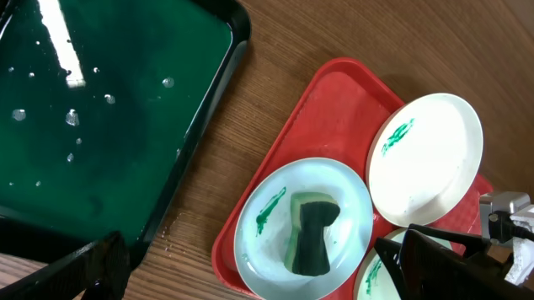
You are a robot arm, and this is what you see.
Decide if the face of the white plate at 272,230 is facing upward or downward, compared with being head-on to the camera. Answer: Downward.
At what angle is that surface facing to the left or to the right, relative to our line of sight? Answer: To the right by 22 deg.
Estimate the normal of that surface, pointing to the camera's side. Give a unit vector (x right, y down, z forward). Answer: [0.33, 0.17, -0.93]
